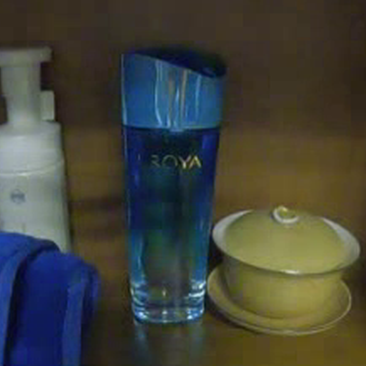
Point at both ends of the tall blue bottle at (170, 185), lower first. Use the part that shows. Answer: (164, 323) and (180, 48)
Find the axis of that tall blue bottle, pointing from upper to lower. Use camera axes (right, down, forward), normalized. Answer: (-0.05, 0.91, 0.42)
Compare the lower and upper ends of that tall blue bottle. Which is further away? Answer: The lower end
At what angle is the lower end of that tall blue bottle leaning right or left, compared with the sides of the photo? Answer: Left by 3 degrees
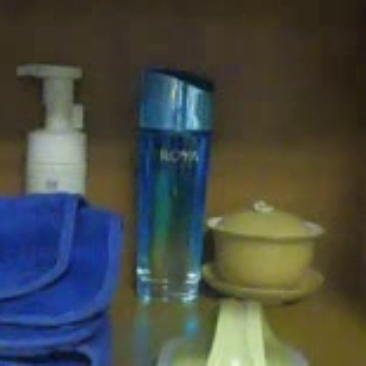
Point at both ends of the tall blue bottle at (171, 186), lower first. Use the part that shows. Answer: (166, 303) and (177, 69)
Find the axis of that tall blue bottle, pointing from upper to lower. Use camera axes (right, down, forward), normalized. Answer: (-0.04, 0.98, 0.20)
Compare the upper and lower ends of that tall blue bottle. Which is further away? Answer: The lower end
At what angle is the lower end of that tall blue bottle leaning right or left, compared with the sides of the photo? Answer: Left by 3 degrees
